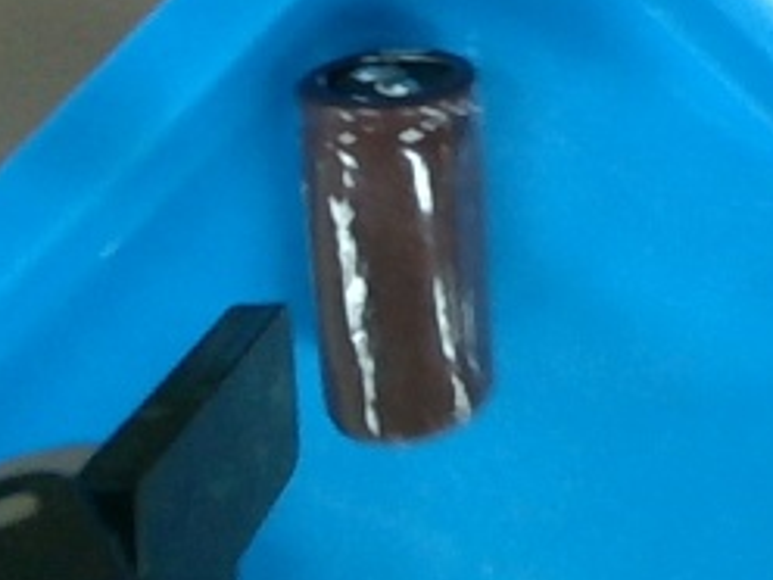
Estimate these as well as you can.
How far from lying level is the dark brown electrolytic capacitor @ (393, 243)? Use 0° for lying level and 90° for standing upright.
2 degrees

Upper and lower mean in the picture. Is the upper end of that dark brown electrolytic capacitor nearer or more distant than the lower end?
nearer

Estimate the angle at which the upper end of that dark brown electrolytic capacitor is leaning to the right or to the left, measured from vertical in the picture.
7 degrees left

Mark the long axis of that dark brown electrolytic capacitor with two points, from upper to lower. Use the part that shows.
(370, 56) and (418, 440)

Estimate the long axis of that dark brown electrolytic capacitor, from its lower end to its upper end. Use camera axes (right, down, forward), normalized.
(-0.15, -0.89, -0.43)

